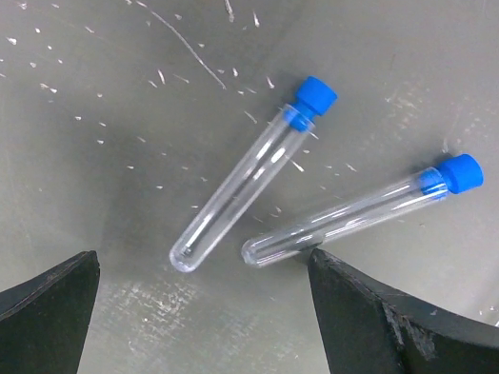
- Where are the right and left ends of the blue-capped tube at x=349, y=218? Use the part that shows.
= x=481, y=169 and x=242, y=257
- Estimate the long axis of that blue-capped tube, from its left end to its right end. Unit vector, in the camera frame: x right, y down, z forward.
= (0.93, -0.37, -0.06)
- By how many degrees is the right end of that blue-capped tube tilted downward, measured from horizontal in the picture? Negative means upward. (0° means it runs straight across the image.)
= -20
